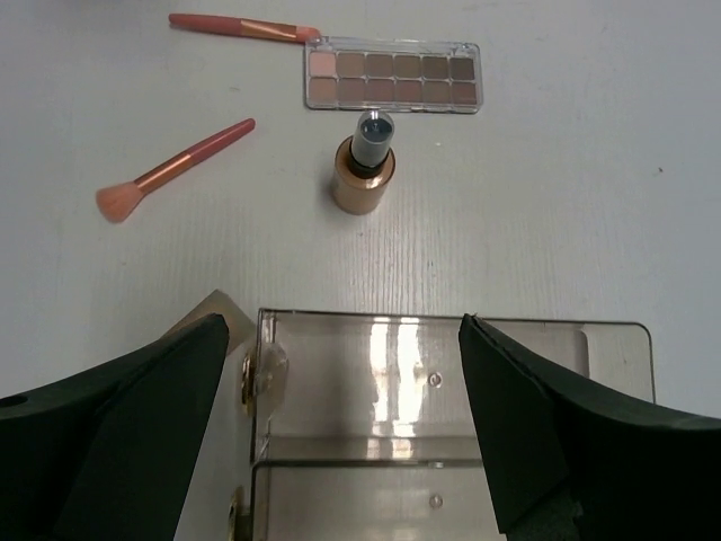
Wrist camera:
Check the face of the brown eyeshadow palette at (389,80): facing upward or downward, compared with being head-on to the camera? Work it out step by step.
Normal (right, down, forward): x=0.09, y=-0.17, z=-0.98
Result: Up.
